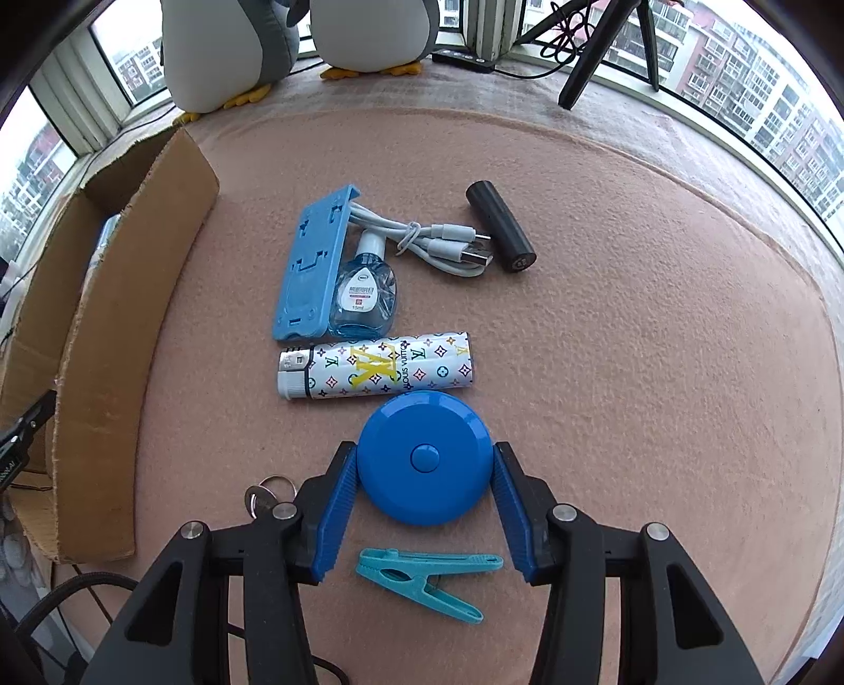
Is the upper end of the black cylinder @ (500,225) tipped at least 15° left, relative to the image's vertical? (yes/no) yes
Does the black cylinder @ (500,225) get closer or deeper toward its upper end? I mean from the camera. deeper
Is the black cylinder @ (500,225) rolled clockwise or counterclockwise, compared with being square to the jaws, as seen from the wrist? counterclockwise
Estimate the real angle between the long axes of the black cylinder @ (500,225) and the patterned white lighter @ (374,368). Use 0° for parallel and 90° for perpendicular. 79°
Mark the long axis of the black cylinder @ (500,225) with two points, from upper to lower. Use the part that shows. (476,181) and (522,270)
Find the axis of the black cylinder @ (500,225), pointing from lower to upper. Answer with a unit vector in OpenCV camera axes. [-0.28, -0.91, 0.30]
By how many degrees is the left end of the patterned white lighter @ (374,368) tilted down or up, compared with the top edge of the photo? 5° down
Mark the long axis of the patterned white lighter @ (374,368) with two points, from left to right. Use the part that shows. (276,377) and (473,359)
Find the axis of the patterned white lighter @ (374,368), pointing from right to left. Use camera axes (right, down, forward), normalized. [-1.00, 0.09, 0.00]
